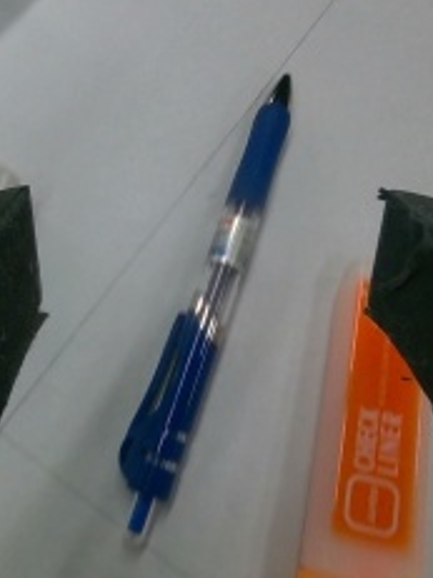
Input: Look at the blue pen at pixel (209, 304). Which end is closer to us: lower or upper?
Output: Lower
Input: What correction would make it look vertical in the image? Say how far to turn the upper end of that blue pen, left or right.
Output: Turn it 20 deg left
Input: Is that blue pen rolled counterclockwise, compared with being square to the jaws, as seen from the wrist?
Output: No
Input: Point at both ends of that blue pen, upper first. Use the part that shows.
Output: (290, 77) and (126, 534)
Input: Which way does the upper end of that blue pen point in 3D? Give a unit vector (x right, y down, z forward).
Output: x=0.32, y=-0.89, z=0.33
